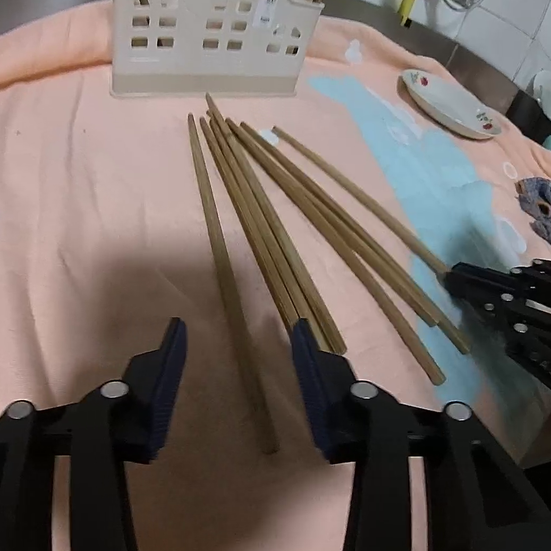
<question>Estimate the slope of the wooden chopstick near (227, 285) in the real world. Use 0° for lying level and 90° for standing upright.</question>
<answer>0 deg</answer>
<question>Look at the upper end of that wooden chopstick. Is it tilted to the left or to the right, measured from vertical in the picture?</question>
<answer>Left</answer>
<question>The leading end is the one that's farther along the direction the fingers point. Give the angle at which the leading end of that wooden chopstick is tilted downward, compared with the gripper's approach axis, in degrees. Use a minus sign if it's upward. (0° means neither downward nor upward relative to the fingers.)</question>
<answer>-39</answer>
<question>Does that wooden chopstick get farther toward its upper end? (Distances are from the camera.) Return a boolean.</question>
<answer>True</answer>
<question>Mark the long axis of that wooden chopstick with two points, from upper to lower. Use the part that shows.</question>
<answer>(188, 114) and (271, 453)</answer>
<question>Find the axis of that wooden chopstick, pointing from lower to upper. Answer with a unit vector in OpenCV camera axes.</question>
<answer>x=-0.28, y=-0.84, z=0.45</answer>
